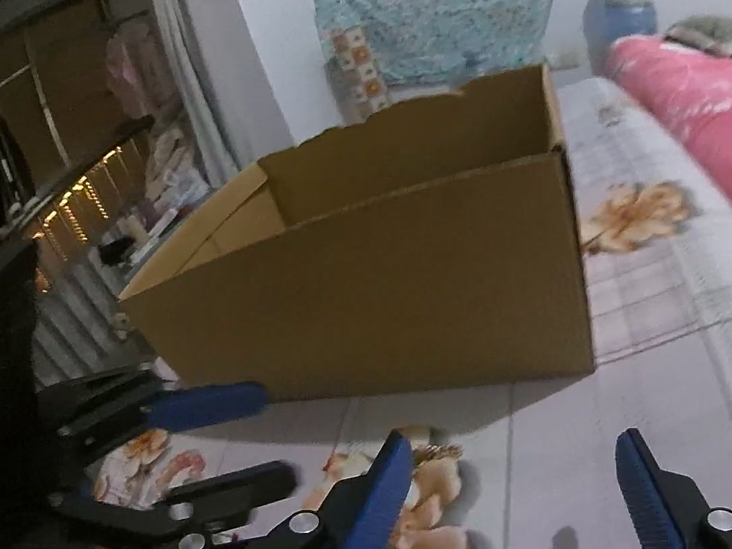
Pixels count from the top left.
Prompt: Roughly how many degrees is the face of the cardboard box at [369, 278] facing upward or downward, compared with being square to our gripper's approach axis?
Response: 34° down

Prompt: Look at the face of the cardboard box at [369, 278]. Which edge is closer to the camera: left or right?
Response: right

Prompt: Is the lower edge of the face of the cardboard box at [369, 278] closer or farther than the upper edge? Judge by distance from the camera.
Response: farther

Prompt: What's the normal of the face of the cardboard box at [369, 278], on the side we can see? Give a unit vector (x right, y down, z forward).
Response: (-0.29, 0.64, -0.71)

